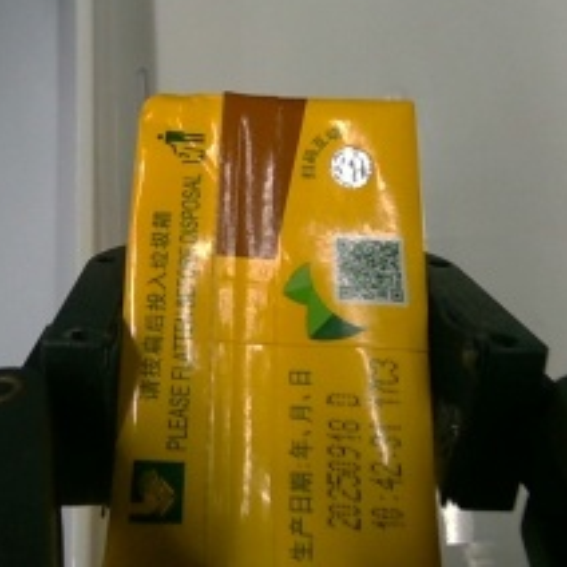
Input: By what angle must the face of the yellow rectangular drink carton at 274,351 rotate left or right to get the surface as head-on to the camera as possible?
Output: turn it left by 5°
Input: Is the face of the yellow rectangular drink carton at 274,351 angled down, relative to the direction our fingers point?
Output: no
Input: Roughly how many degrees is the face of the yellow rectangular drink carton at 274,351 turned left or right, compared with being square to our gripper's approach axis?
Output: left by 2°
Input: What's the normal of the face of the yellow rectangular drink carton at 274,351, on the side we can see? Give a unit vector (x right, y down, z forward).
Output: x=0.10, y=-0.22, z=-0.97
